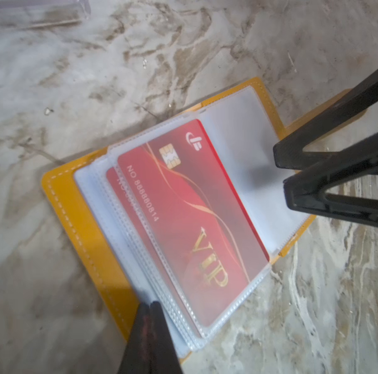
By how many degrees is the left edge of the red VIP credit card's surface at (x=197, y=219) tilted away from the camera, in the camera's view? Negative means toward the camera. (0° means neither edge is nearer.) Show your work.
Normal (right, down, forward): (0.52, -0.19, -0.83)
Result: -33
